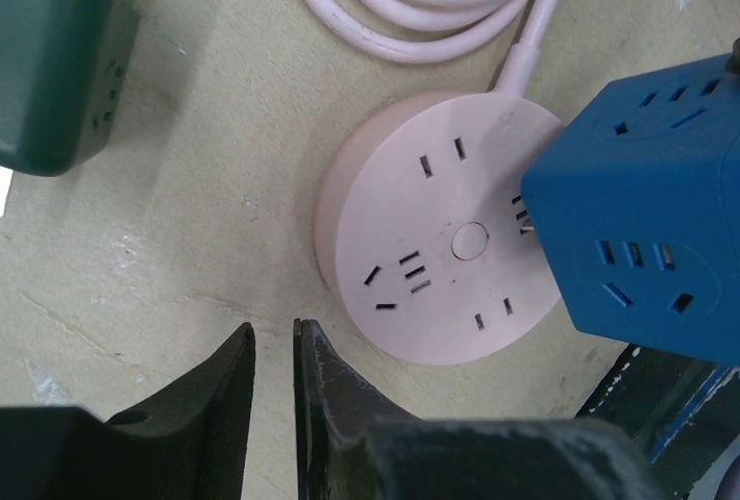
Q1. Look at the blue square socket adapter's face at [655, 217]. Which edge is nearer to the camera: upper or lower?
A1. The upper edge

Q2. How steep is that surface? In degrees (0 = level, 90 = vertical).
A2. 74 degrees

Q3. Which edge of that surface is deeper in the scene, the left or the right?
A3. The left edge

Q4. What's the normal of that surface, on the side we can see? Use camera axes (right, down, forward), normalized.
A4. x=-0.74, y=0.53, z=-0.41

